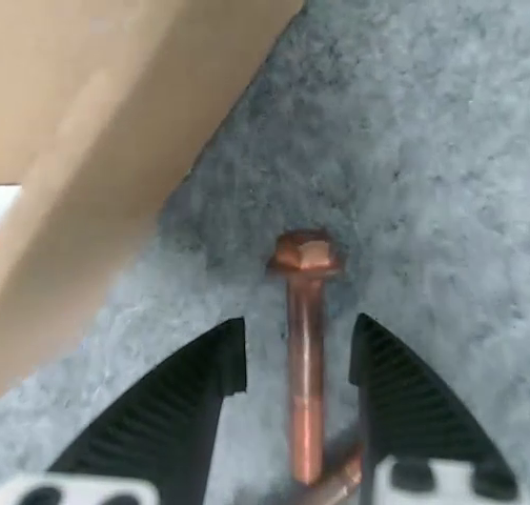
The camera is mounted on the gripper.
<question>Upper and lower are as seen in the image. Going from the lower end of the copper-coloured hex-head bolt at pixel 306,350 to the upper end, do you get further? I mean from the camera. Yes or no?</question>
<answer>No</answer>
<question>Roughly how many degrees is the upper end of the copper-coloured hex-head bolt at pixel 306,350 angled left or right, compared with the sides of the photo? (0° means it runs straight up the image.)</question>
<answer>0 deg</answer>
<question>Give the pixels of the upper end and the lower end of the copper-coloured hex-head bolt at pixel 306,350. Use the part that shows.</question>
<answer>306,230 and 305,484</answer>
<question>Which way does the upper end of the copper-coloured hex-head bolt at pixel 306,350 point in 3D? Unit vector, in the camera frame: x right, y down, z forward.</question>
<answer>(-0.02, -0.96, -0.27)</answer>
